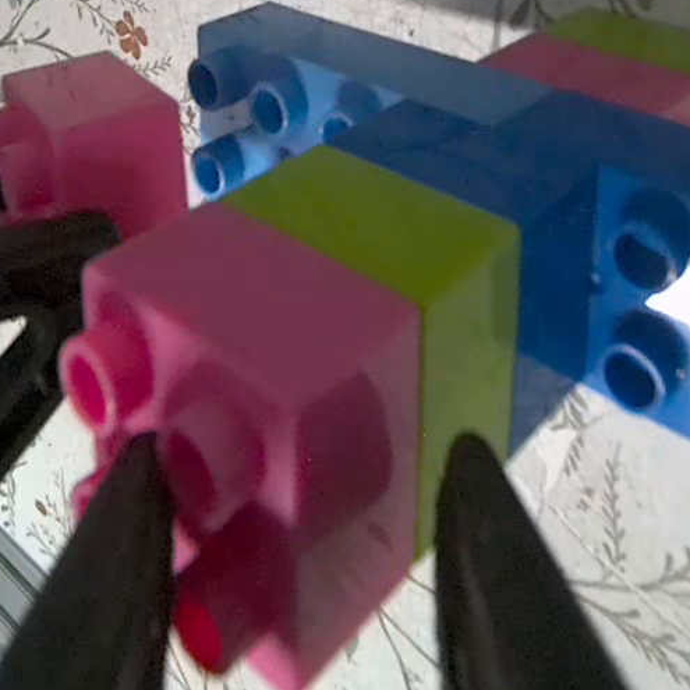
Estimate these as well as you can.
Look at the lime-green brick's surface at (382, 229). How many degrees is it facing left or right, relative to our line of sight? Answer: 5 degrees right
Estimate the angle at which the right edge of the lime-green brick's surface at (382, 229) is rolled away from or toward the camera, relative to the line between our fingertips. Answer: 1 degree away from the camera
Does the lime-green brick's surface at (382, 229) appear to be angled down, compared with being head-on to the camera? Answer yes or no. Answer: no
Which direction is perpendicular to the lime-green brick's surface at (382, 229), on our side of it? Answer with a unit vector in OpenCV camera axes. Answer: (0.03, -0.79, -0.61)
